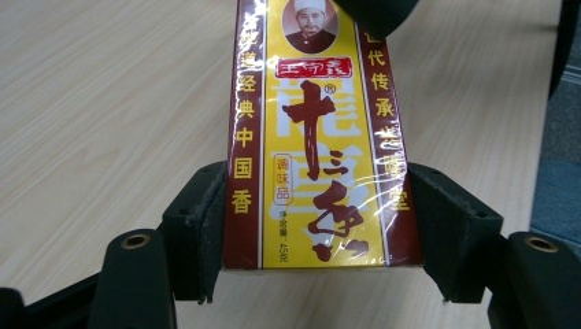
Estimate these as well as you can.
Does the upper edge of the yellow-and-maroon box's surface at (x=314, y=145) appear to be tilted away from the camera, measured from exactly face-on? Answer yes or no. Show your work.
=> Normal (right, down, forward): x=0.02, y=-0.33, z=-0.94
Result: Yes.
